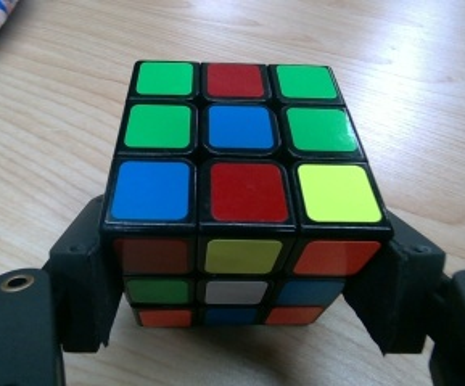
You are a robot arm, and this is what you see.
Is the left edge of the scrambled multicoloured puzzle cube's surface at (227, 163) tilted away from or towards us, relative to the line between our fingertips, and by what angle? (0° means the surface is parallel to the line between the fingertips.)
0°
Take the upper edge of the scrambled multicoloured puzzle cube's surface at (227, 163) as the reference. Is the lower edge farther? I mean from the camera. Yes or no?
no
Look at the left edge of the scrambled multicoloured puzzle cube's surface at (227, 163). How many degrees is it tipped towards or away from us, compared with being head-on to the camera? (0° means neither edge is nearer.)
6° towards us
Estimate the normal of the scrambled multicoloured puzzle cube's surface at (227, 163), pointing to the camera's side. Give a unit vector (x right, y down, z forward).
(0.09, -0.60, -0.79)
